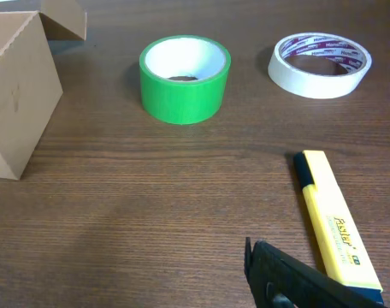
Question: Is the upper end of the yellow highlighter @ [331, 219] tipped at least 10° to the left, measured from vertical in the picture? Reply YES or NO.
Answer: YES

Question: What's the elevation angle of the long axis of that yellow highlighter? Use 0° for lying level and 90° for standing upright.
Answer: 0°

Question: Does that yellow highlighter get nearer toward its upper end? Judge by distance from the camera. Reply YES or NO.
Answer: NO

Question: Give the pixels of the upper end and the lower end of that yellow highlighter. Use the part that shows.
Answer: [306, 150] and [363, 303]

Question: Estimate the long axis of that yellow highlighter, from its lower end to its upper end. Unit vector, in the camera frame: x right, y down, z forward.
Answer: (-0.03, -0.78, 0.62)

